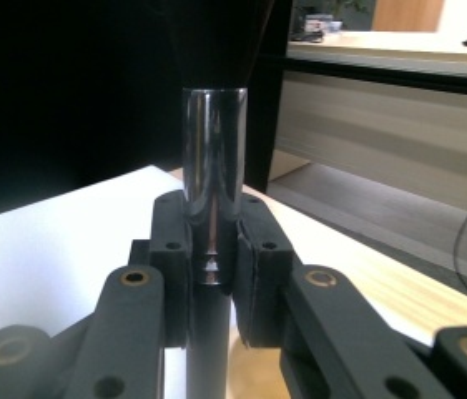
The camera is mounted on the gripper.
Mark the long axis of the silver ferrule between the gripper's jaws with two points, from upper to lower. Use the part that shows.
x=218, y=88 and x=210, y=284
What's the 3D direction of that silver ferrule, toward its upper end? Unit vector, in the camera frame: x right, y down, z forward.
[0.06, -0.95, -0.31]
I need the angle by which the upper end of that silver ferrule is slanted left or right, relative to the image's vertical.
2° right
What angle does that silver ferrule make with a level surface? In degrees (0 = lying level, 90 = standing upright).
80°
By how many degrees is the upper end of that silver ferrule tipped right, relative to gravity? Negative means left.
0
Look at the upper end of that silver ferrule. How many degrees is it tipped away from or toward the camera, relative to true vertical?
10° away
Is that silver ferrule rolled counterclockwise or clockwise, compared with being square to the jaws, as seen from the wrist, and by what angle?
0°
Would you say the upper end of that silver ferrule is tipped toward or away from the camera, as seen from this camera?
toward
